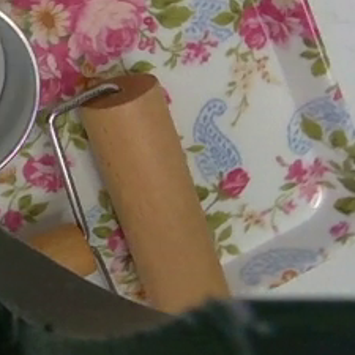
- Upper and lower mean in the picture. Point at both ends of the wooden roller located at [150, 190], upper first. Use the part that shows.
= [112, 80] and [190, 309]
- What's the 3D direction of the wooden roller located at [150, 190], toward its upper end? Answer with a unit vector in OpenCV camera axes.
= (-0.23, -0.84, -0.50)
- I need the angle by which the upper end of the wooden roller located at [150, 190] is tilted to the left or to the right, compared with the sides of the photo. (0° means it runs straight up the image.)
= left by 19 degrees
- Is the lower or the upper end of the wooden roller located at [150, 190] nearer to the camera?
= upper
